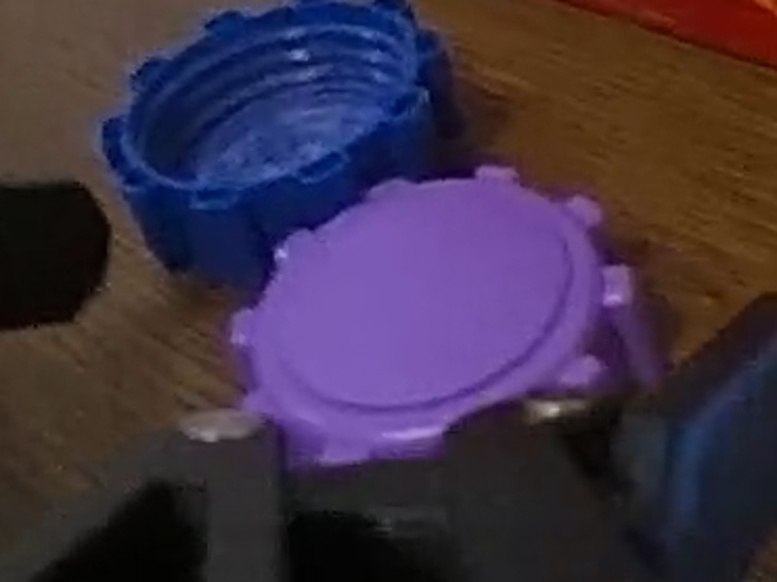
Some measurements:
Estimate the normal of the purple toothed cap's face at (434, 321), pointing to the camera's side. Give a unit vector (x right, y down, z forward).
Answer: [-0.29, -0.71, -0.64]
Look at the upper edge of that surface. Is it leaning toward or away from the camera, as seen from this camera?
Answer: away from the camera
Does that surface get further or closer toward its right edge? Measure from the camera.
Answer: closer
